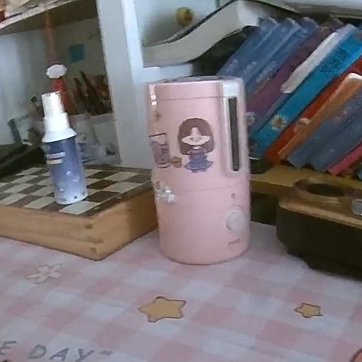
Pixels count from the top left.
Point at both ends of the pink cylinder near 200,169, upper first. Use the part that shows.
187,77 and 212,263
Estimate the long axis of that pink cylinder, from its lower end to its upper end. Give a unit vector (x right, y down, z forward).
(-0.14, -0.95, -0.27)
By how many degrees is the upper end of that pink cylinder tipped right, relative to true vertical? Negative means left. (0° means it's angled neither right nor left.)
-3
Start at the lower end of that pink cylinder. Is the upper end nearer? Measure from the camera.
yes
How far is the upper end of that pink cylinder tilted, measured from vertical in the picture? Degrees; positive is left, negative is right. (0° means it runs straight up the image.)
7
